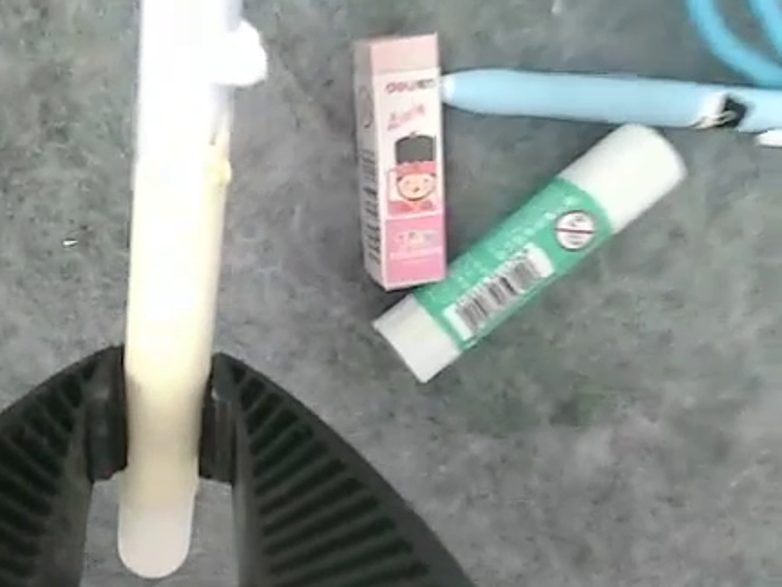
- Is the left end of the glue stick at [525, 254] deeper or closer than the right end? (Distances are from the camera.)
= closer
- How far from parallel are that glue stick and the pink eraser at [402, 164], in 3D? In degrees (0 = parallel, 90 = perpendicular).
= 57 degrees
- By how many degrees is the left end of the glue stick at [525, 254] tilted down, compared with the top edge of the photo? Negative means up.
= 39
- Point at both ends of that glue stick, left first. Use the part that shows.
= [400, 357] and [664, 139]
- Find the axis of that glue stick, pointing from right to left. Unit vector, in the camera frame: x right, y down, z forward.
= [-0.76, 0.64, -0.15]
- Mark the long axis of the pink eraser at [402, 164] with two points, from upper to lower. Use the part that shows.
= [398, 36] and [406, 288]
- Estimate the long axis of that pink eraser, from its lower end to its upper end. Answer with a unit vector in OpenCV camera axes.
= [-0.03, -0.96, -0.27]
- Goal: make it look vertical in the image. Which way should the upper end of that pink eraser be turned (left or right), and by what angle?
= turn it right by 2 degrees
